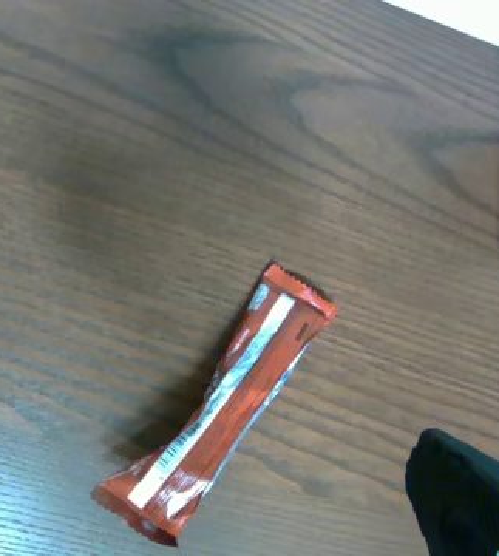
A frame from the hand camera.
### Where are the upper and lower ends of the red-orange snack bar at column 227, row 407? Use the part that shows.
column 310, row 285 and column 138, row 538

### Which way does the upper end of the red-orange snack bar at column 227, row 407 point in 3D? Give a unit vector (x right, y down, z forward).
x=0.53, y=-0.72, z=0.45

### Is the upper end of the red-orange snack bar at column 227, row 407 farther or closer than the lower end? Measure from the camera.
Farther.

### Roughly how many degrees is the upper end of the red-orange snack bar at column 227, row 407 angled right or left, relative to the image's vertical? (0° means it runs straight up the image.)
34 deg right.

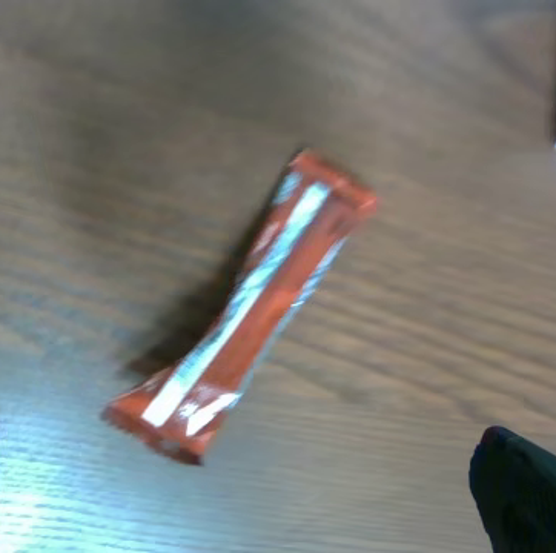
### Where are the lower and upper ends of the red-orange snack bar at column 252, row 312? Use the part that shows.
column 159, row 457 and column 342, row 171

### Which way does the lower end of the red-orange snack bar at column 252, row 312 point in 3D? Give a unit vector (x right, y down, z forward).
x=-0.51, y=0.80, z=-0.33

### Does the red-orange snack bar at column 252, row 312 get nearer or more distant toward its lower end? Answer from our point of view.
Nearer.

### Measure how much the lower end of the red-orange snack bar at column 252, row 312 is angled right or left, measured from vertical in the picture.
33 deg left.

